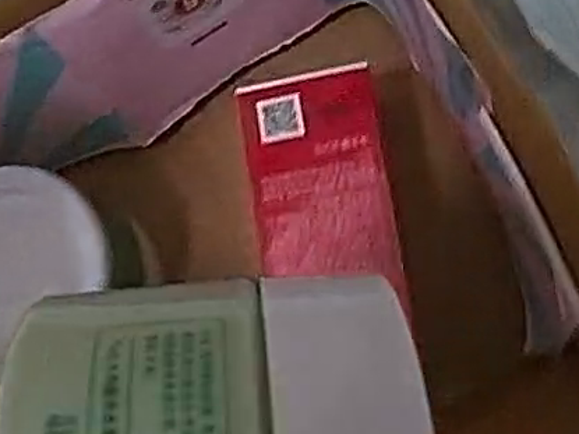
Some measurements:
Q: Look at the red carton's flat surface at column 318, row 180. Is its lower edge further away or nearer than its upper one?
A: nearer
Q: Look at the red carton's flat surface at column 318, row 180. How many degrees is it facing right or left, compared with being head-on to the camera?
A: left by 8 degrees
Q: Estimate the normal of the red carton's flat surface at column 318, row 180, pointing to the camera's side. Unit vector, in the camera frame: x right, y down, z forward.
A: (-0.16, -0.19, -0.97)
